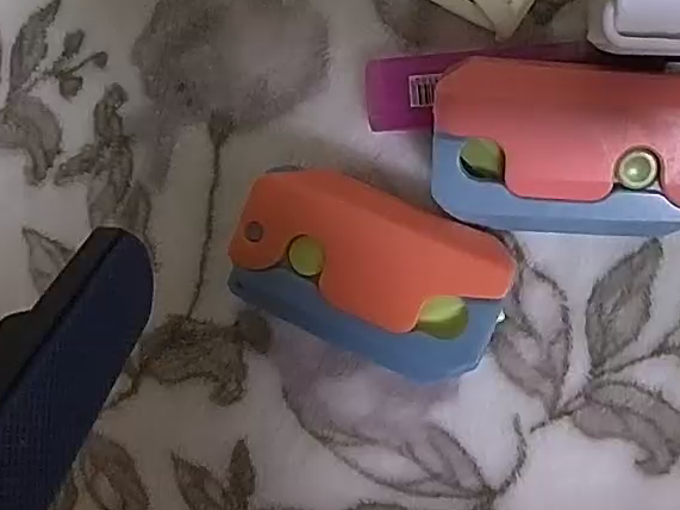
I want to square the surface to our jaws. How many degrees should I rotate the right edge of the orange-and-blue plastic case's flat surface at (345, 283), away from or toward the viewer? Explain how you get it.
Normal (right, down, forward): (-0.35, 0.19, -0.92)
Line between the fingertips: (0.99, 0.03, -0.14)
Result: Turn it away from the viewer by 12 degrees.
